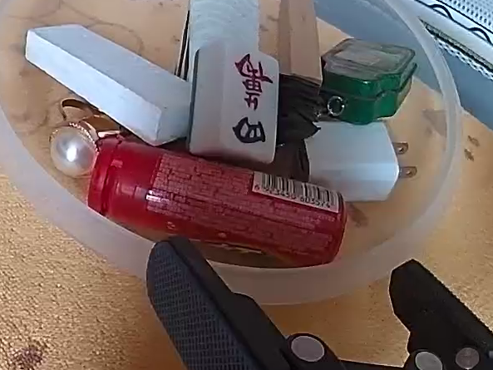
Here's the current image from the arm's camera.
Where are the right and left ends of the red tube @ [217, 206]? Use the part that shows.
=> [343, 239] and [89, 171]
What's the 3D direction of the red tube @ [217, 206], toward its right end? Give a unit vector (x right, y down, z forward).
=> (0.96, 0.25, 0.10)
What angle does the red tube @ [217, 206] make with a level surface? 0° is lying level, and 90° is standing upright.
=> 0°
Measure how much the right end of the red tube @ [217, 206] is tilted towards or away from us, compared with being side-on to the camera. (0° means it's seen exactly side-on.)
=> away from us by 3°
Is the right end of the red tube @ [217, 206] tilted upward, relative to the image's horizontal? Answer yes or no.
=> no
